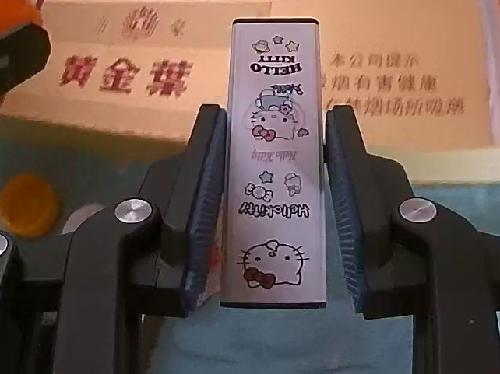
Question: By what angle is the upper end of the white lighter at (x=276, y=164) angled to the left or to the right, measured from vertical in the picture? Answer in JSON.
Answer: {"direction": "none", "degrees": 0}

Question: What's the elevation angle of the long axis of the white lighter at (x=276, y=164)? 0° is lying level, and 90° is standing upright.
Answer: 10 degrees

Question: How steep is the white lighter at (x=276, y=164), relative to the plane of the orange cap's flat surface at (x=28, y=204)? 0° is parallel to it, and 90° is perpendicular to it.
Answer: 4 degrees

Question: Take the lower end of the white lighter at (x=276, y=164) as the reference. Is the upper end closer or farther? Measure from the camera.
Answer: farther

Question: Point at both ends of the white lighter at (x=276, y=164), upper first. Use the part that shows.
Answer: (x=276, y=18) and (x=276, y=307)

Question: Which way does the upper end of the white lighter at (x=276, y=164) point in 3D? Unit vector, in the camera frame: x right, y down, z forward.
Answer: [0.02, -0.98, 0.17]

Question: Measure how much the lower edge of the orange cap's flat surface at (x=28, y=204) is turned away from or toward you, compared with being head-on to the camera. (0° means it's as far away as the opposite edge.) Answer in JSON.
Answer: {"direction": "toward", "degrees": 17}

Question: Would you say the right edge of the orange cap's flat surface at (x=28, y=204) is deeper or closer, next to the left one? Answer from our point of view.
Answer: closer

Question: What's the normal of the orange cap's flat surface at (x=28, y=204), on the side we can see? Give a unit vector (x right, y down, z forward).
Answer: [-0.22, -0.25, -0.94]

